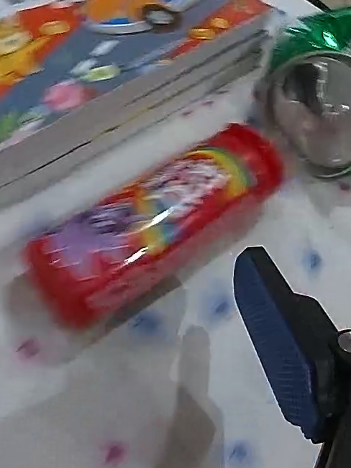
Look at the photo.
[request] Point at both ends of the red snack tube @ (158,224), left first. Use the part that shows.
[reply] (41,298) and (271,143)
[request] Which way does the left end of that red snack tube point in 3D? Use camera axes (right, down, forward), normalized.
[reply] x=-0.75, y=0.53, z=-0.39
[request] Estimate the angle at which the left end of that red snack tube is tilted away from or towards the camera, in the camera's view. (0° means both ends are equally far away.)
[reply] 24° towards the camera
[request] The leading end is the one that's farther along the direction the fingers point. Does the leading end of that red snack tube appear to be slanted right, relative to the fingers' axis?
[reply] yes
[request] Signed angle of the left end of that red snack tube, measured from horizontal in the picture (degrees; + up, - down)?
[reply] -34
